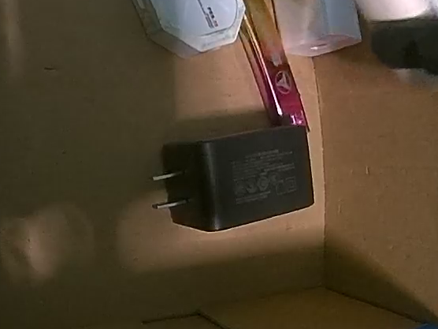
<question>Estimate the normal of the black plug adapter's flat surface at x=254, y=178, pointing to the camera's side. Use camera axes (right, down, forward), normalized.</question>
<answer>(0.52, -0.01, -0.85)</answer>
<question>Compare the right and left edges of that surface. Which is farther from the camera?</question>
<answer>the right edge</answer>
